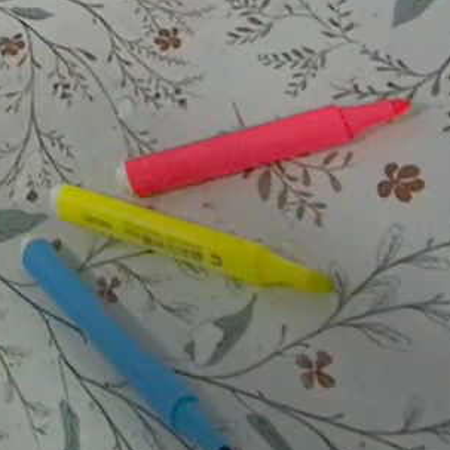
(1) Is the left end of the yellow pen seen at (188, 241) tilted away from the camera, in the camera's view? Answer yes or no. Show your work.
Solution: Ends: left (56, 198); right (334, 290)
Axis, right to left (right, down, forward): [-0.89, -0.21, 0.40]
Result: Yes
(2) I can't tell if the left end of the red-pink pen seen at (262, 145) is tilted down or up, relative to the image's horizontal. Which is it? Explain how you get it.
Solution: Ends: left (126, 181); right (410, 105)
Result: Down
